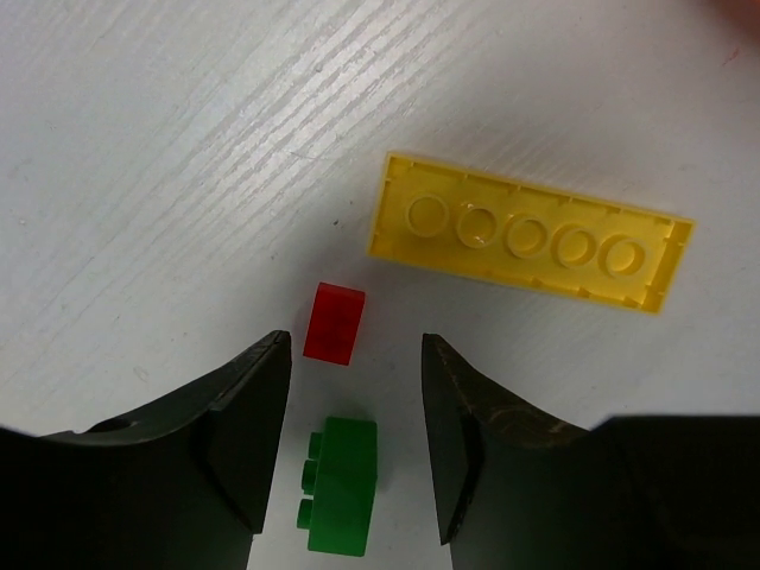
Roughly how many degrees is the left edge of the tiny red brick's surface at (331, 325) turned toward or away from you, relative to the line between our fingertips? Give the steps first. Normal (right, down, forward): x=0.18, y=0.28, z=-0.94
Line between the fingertips: x=1.00, y=0.00, z=0.01
Result: 10° toward
